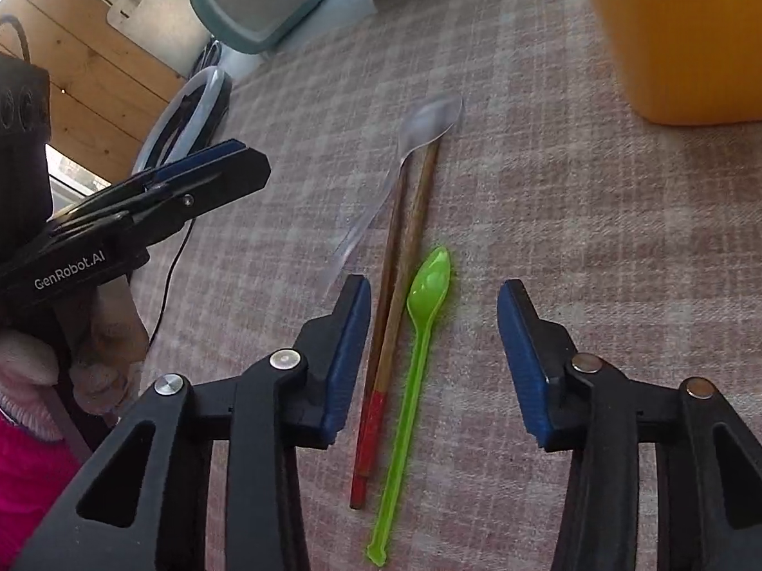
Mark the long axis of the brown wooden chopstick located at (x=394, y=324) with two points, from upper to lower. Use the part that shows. (x=435, y=137) and (x=354, y=508)
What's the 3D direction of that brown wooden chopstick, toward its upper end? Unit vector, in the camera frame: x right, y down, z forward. (0.23, -0.96, 0.17)
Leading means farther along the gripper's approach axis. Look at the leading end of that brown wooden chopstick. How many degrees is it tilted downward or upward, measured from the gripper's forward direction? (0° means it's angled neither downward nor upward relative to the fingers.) up by 49°
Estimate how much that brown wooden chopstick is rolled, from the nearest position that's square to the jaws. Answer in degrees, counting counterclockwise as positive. -14
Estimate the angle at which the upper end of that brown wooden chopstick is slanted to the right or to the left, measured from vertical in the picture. right by 12°
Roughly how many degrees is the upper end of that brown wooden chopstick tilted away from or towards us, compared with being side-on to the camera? away by 6°
